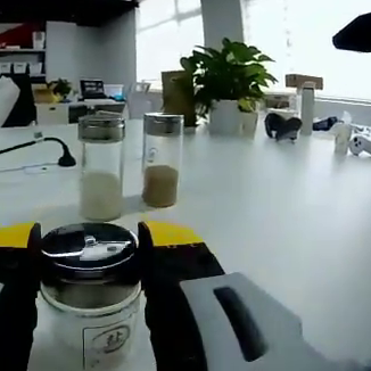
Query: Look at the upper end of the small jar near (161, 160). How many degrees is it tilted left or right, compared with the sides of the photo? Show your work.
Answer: Ends: upper (162, 114); lower (159, 206)
Result: right by 2°
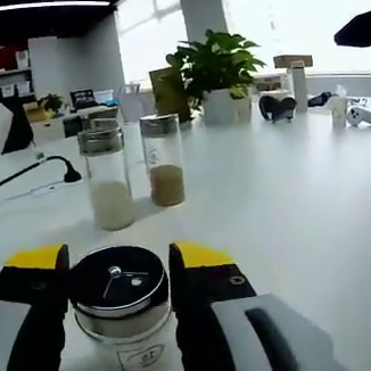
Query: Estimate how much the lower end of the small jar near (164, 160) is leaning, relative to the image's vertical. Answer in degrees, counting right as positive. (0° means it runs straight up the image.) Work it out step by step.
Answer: Ends: lower (169, 206); upper (157, 114)
Result: 7
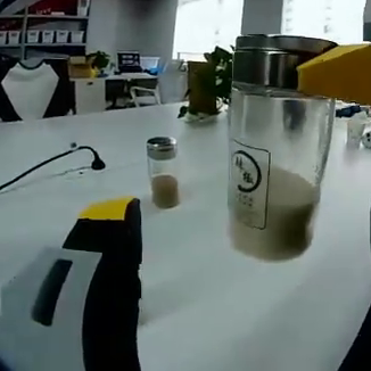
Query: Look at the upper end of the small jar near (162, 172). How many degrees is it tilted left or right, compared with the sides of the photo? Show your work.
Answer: Ends: upper (161, 137); lower (166, 208)
Result: left by 4°
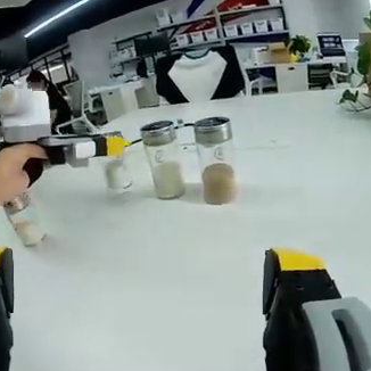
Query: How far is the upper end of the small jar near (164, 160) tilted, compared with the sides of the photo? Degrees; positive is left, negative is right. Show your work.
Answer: Ends: upper (156, 122); lower (172, 198)
Result: 12
